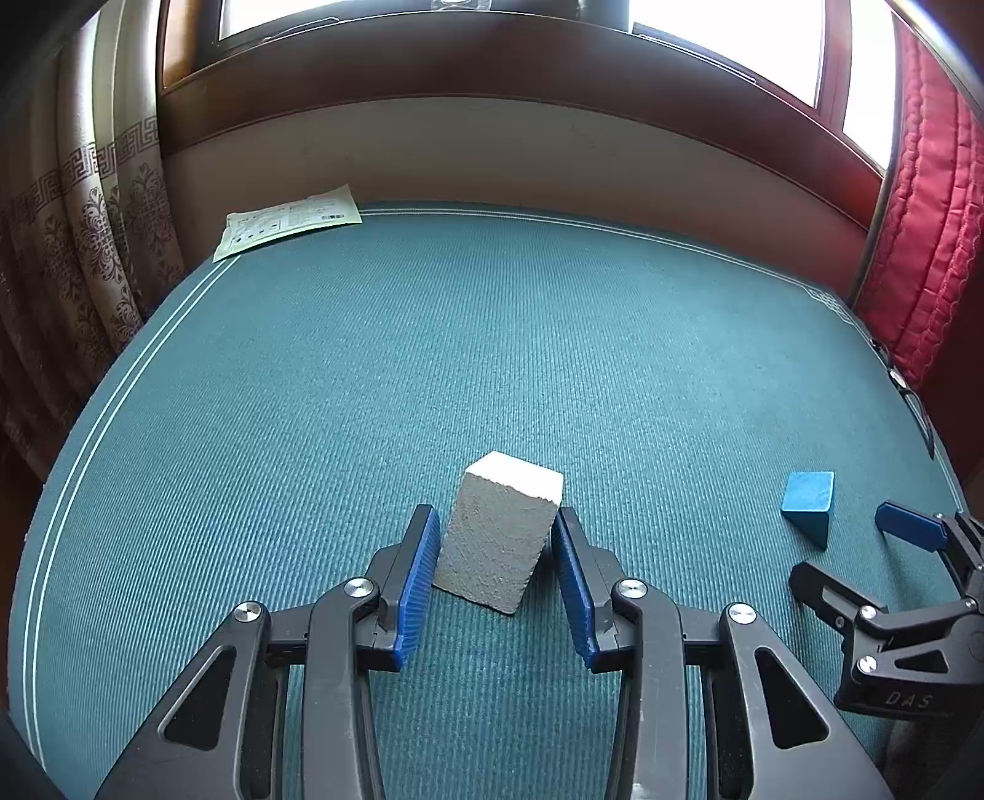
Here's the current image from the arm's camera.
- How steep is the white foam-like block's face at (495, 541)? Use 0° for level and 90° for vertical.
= 47 degrees
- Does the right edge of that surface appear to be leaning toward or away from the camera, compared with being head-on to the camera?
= toward
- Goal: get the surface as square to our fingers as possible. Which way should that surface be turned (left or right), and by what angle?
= turn it right by 14 degrees
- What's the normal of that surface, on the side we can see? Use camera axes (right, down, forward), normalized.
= (-0.23, 0.02, -0.97)
